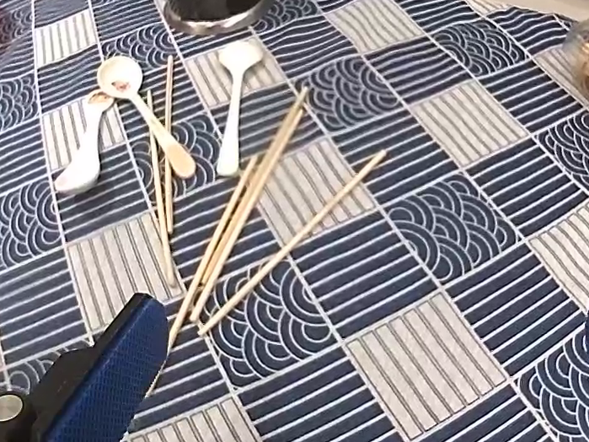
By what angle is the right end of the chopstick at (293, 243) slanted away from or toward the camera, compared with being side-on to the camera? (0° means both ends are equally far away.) Away by 20 degrees.
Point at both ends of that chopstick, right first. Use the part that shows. (386, 151) and (200, 334)
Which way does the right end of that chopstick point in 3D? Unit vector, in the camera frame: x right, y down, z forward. [0.67, -0.65, 0.36]
